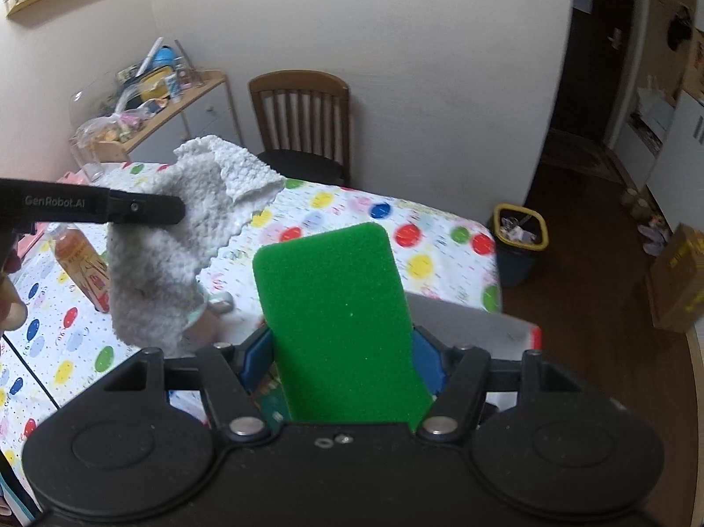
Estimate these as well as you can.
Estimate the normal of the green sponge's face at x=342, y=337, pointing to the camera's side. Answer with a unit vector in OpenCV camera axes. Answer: x=0.05, y=-0.17, z=-0.98
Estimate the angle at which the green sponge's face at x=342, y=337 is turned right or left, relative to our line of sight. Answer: 1 deg right
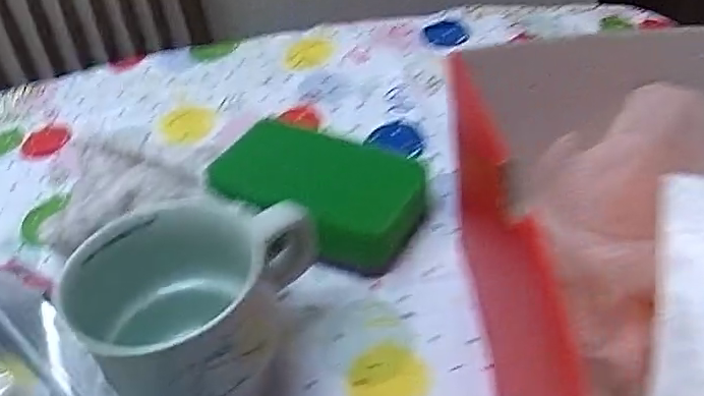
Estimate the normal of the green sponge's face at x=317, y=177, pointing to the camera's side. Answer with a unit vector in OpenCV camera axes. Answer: x=-0.02, y=-0.78, z=-0.63
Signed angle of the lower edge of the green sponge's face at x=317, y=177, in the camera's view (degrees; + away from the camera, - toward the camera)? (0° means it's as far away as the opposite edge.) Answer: -53
